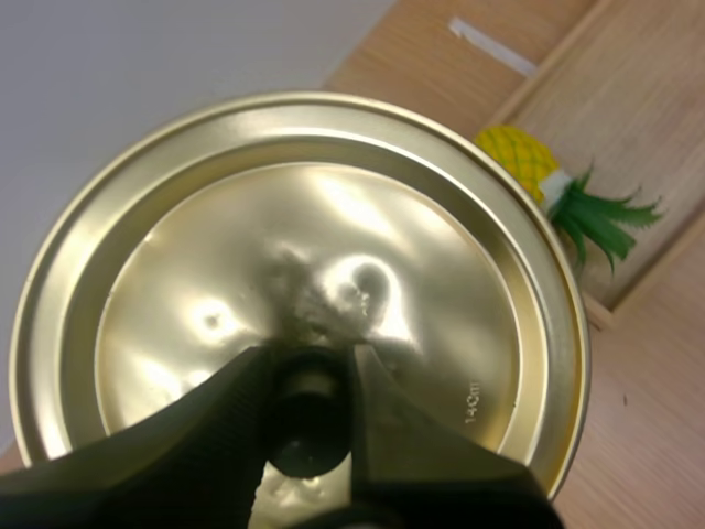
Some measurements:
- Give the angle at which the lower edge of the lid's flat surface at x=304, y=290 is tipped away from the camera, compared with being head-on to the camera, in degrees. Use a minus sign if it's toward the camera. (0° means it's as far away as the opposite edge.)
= 6
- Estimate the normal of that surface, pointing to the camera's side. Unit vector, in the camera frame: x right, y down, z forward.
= (0.00, 0.04, -1.00)
